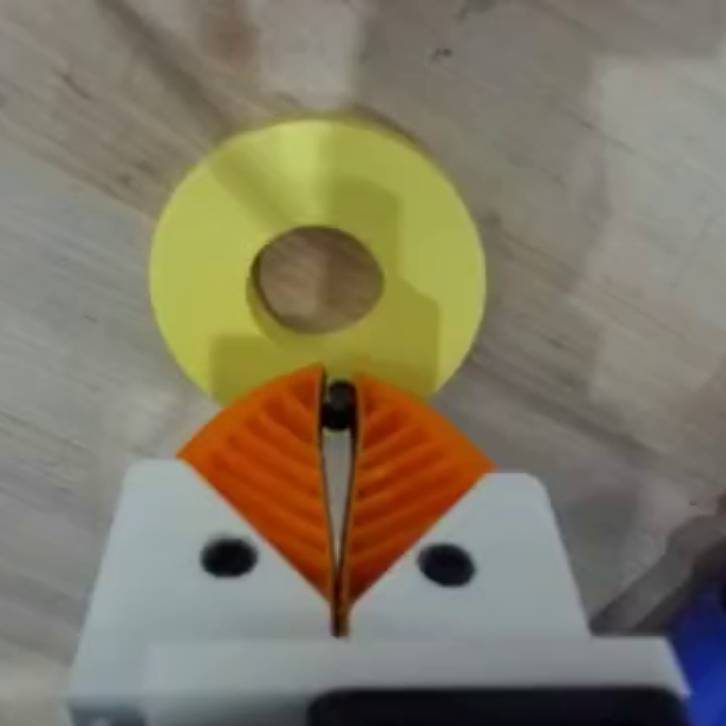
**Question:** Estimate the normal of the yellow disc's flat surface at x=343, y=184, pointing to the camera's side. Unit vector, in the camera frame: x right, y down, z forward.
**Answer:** (0.01, 0.45, -0.89)

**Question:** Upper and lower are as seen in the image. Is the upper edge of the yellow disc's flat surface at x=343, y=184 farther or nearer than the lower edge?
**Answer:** nearer

